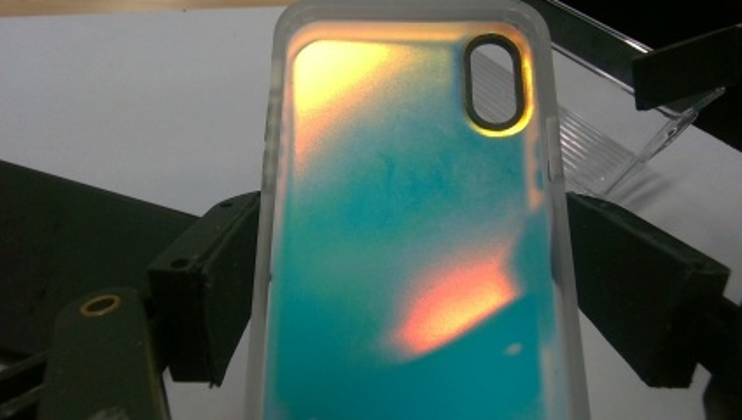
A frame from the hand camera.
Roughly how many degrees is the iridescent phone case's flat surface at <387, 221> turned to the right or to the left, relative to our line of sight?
left by 1 deg

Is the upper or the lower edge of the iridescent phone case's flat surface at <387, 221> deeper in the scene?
upper

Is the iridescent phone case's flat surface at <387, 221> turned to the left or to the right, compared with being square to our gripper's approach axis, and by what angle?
left by 4 deg

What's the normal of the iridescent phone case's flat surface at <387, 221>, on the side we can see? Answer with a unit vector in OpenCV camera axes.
(-0.05, -0.22, -0.97)

